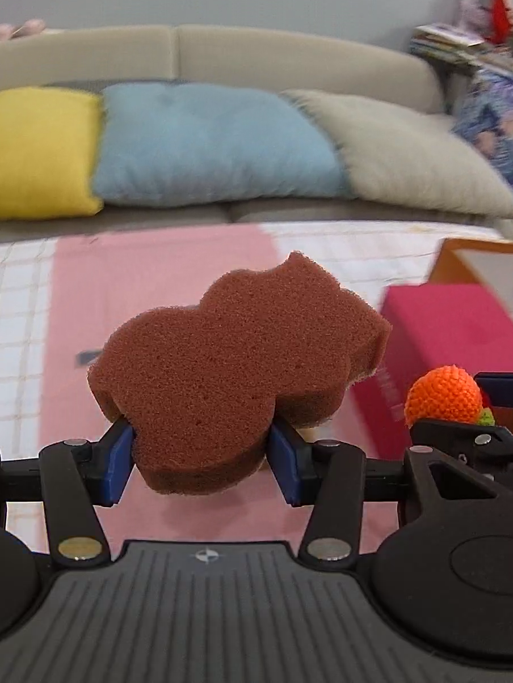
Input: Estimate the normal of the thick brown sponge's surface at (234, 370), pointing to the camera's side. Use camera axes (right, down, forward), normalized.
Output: (0.06, -0.59, -0.80)
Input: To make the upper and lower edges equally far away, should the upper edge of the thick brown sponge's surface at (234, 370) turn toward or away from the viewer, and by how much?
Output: Turn it 32° toward the viewer.
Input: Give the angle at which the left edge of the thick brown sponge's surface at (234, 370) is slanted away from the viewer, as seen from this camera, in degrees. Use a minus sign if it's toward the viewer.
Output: -1
